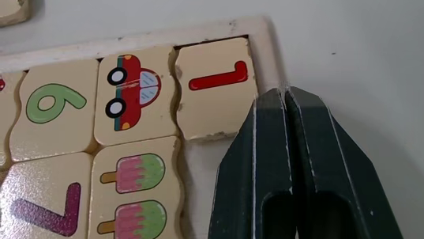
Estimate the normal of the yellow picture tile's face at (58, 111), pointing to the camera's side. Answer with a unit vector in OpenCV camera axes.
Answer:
(-0.17, -0.32, -0.93)
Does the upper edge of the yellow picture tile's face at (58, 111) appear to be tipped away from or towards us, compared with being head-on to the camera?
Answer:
Away.
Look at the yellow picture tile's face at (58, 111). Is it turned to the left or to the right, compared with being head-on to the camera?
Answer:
Left.
